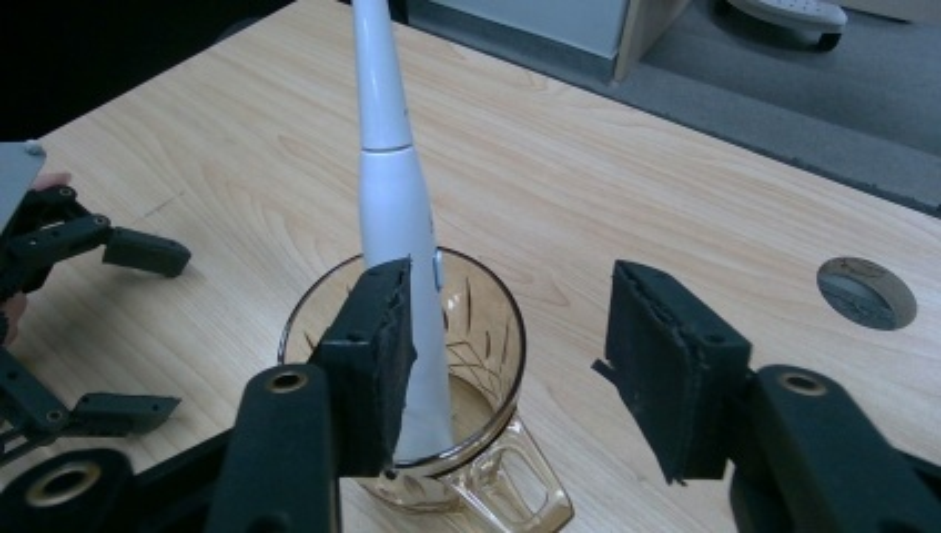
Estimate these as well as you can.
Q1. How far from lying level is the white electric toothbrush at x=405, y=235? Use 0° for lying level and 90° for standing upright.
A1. 58°

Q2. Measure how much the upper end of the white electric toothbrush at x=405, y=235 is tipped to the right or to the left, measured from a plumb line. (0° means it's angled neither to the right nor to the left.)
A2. To the right by 1°

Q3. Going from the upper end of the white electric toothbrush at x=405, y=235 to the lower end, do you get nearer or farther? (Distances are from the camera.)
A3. Farther

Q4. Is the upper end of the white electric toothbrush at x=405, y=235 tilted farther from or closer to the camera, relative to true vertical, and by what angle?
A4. Farther from the camera by 32°

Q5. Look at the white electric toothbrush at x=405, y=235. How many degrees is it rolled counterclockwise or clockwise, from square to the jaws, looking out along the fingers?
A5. Counterclockwise by 8°

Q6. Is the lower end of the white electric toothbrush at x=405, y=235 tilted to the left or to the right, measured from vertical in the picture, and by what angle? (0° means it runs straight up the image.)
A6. To the right by 11°

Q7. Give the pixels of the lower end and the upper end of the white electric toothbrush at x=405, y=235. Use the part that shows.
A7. x=446, y=453 and x=361, y=0

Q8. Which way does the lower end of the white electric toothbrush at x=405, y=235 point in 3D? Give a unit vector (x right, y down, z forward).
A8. [0.12, 0.92, 0.38]

